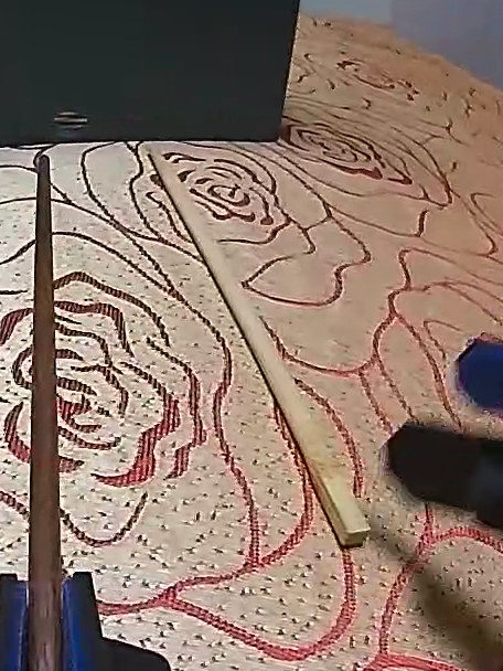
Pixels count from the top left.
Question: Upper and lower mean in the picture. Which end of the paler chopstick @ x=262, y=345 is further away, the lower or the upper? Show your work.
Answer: Ends: upper x=150, y=153; lower x=358, y=545
Axis, lower to upper (right, down, forward): (-0.33, -0.61, 0.72)
Result: Upper.

